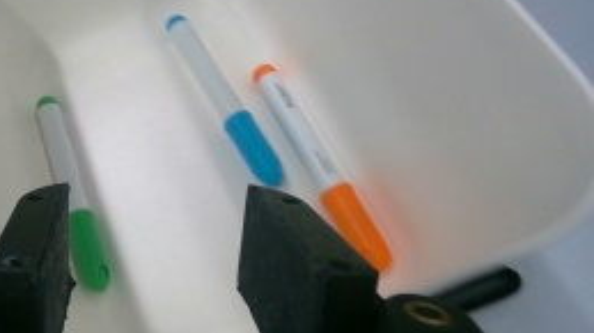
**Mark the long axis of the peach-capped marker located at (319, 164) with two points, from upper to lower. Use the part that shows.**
(260, 66) and (383, 270)

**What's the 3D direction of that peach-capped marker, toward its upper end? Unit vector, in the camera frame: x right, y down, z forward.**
(-0.44, -0.81, 0.39)

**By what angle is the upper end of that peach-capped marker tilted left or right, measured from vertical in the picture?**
Left by 31°.

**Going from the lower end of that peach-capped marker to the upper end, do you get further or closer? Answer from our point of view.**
Further.

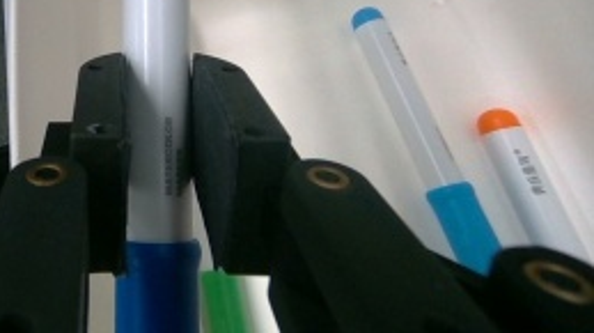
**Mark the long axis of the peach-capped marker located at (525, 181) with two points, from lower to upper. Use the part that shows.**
(566, 262) and (490, 109)

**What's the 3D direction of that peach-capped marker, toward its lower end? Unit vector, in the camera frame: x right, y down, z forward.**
(0.22, 0.96, -0.19)

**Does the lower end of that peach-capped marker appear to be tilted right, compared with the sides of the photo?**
Yep.

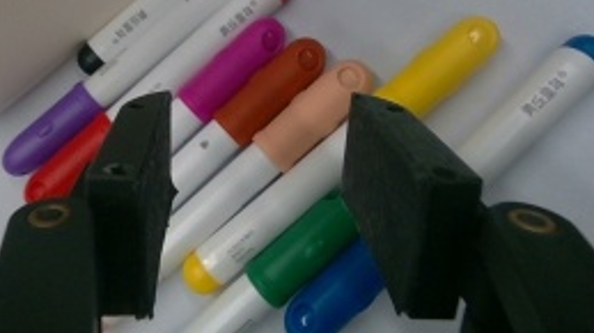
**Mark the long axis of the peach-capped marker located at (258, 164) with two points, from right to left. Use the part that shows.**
(366, 67) and (149, 262)

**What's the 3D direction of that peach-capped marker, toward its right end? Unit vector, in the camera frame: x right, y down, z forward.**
(0.74, -0.67, 0.01)

